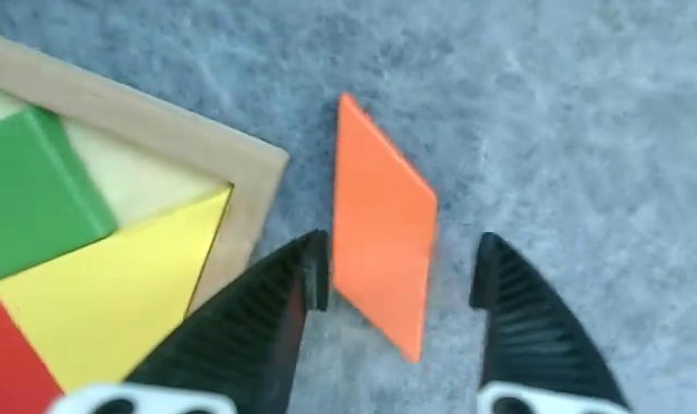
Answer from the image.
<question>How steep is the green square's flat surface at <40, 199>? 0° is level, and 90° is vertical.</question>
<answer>1°</answer>
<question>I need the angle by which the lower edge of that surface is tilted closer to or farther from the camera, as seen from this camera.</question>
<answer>farther from the camera by 24°</answer>
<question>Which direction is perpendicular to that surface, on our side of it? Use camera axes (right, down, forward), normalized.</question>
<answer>(-0.05, 0.37, -0.93)</answer>
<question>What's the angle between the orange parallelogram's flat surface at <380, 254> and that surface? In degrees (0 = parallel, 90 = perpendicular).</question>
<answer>5°</answer>
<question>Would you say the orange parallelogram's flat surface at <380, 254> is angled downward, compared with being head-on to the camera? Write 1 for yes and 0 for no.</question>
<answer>1</answer>
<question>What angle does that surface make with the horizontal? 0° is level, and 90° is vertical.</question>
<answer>4°</answer>
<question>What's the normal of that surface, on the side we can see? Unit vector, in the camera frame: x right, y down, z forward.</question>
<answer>(-0.03, 0.45, -0.89)</answer>
